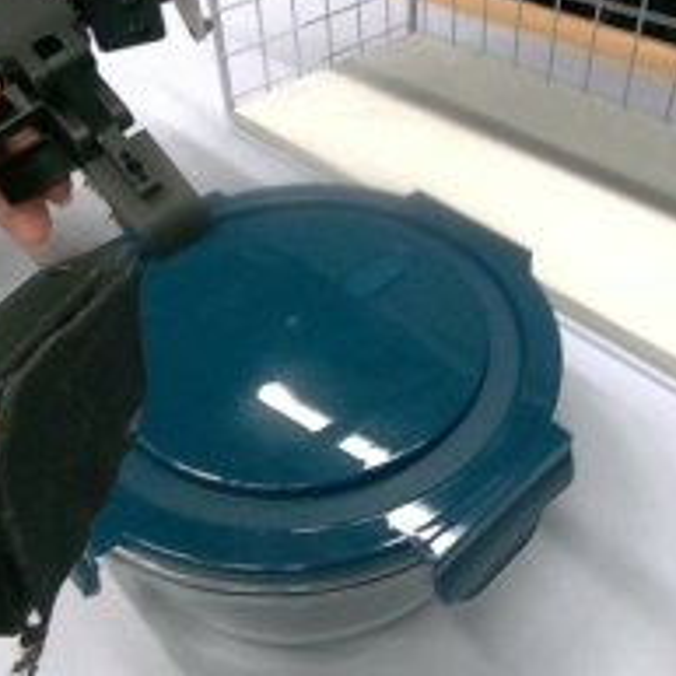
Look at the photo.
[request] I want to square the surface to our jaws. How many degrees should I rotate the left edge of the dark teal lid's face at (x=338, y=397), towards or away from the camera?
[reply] turn it 1 degree towards the camera
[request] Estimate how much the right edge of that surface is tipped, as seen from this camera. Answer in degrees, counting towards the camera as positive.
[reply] 2
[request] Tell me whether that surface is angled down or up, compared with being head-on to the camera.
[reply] up
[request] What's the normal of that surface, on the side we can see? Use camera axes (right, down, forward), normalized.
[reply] x=-0.03, y=-0.70, z=-0.71
